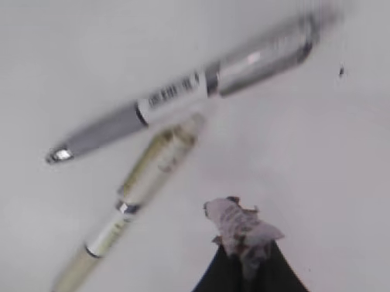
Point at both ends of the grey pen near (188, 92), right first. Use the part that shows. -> (324, 28) and (45, 159)
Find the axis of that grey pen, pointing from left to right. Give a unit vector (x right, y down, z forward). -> x=0.87, y=-0.39, z=-0.29
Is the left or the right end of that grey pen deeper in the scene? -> Left
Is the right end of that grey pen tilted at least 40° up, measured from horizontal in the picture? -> Nope
